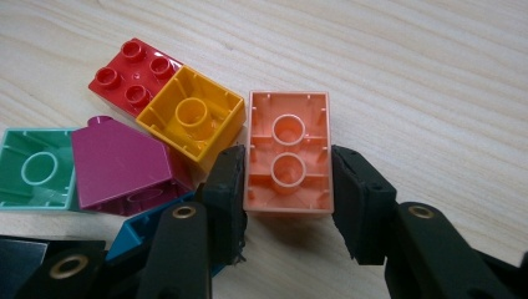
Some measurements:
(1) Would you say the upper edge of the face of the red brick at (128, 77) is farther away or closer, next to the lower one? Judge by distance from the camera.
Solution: farther away
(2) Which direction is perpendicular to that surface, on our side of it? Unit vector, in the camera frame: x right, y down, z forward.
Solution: x=-0.02, y=-0.32, z=-0.95
